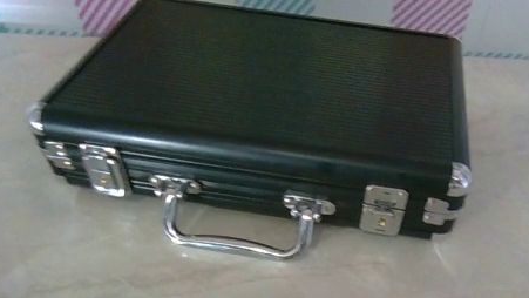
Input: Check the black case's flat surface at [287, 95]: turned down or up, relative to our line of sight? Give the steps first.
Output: Normal (right, down, forward): (-0.02, -0.80, -0.60)
Result: Up
